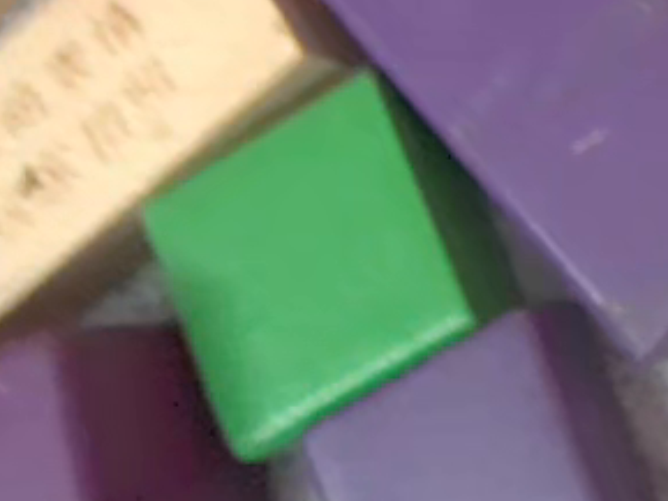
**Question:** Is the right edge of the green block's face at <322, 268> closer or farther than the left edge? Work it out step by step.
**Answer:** Normal (right, down, forward): x=-0.49, y=0.00, z=-0.87
Result: Closer.

